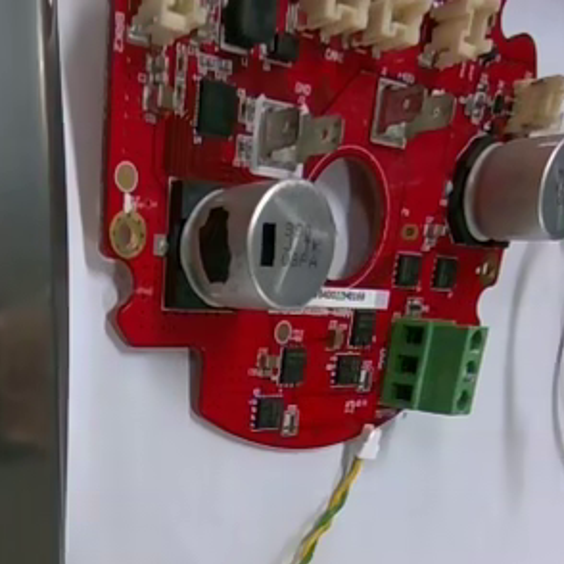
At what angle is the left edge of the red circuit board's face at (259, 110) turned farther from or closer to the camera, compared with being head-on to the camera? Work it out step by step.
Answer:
Normal (right, down, forward): (0.71, -0.04, -0.71)
Result: closer by 44 degrees
